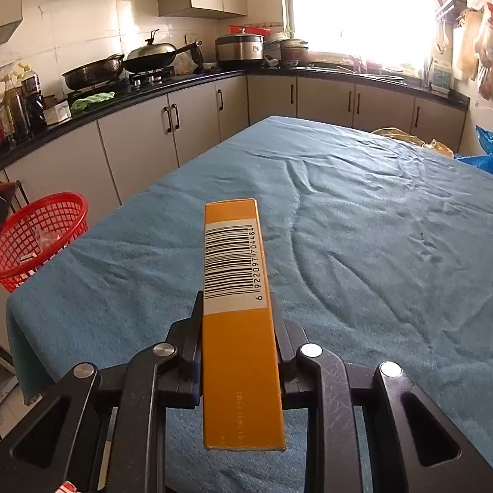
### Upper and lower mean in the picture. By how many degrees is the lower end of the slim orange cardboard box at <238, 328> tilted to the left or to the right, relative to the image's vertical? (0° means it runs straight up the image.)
4 degrees to the right

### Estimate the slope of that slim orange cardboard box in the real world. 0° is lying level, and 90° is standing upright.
9 degrees

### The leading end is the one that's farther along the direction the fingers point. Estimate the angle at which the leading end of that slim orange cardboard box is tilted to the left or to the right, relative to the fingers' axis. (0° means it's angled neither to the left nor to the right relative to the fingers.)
4 degrees to the left

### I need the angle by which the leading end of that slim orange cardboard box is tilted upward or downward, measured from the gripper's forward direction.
32 degrees upward

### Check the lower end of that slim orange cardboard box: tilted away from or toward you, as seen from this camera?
Toward me

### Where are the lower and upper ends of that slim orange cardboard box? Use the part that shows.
<246, 454> and <229, 199>

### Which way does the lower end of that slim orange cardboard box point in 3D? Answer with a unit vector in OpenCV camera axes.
x=0.09, y=0.77, z=-0.63

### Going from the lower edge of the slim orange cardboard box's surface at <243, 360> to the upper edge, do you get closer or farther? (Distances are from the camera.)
Farther

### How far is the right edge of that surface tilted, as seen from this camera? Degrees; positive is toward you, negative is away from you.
4

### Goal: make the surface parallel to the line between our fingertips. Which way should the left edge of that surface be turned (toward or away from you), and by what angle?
Turn it 6 degrees toward me

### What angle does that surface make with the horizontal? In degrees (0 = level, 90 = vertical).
9 degrees

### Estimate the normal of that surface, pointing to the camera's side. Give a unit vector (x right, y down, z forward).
x=-0.07, y=-0.63, z=-0.77

